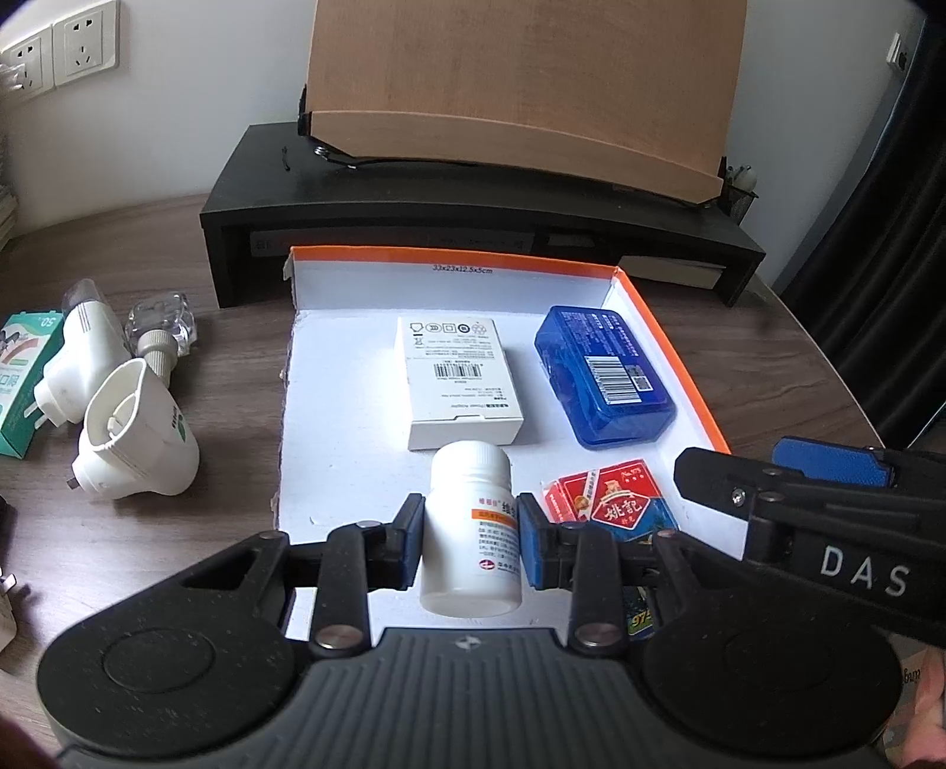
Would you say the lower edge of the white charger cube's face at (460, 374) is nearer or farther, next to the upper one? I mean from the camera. nearer
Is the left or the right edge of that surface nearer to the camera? left
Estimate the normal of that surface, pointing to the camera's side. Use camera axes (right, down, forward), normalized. [0.21, -0.63, -0.74]
